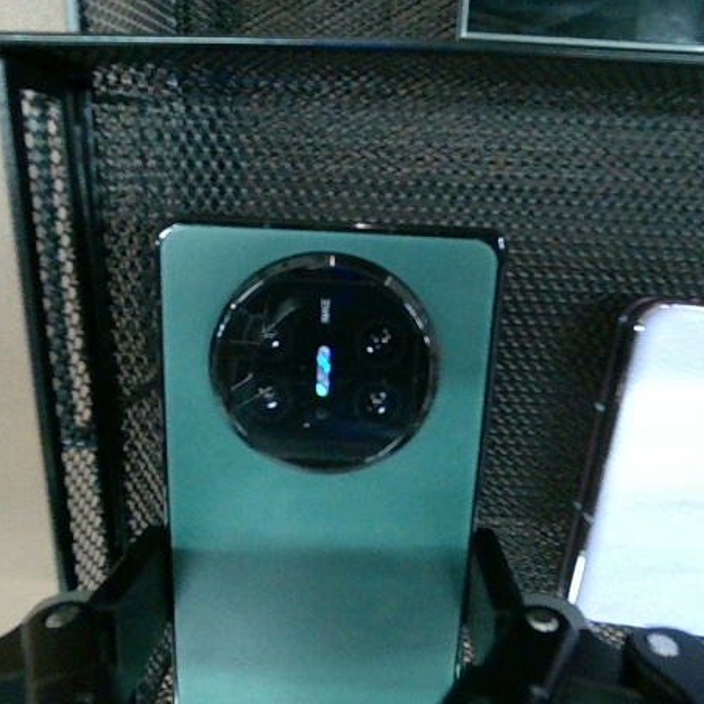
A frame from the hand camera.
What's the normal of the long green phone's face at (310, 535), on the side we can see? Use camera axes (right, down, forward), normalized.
[-0.02, 0.27, -0.96]
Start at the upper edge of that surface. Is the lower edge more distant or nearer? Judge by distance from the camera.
More distant
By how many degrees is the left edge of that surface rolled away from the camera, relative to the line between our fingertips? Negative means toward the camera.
0
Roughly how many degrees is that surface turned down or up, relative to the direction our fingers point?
7 degrees down
